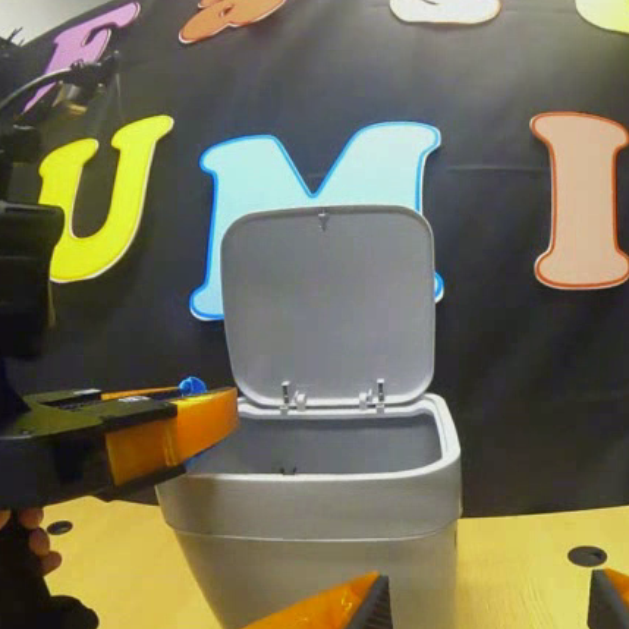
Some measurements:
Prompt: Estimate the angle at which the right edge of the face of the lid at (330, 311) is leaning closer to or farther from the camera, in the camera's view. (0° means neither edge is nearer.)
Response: 8° closer

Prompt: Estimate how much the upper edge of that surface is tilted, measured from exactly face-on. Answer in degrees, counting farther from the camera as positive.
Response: -10

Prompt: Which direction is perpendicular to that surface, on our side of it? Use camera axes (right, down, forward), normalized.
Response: [-0.17, 0.17, -0.97]

